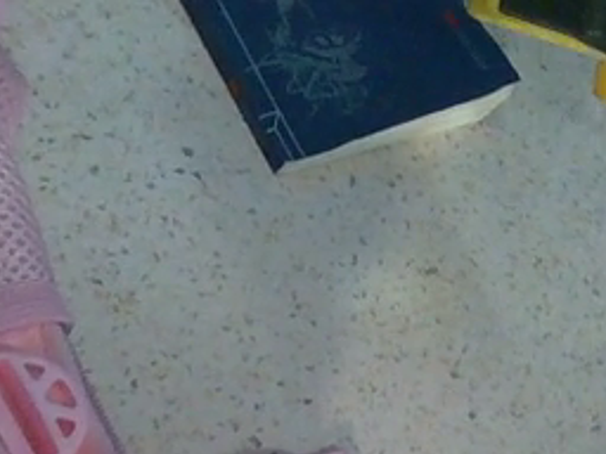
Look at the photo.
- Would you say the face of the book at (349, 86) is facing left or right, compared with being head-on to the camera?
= Right.
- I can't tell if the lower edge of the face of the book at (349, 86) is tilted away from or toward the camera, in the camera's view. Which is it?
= Toward the camera.
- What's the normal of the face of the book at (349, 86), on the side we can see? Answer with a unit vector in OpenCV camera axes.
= x=0.45, y=-0.49, z=-0.75
